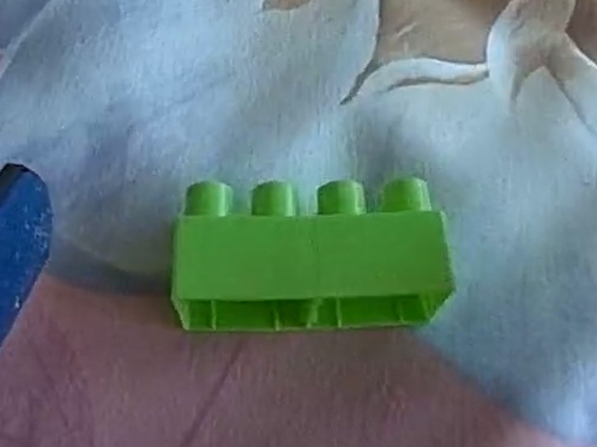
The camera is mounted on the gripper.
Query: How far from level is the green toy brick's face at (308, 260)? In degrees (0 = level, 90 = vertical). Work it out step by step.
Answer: Normal (right, down, forward): x=0.04, y=-0.36, z=-0.93
Up: x=0.05, y=-0.38, z=-0.92
Result: 2 degrees
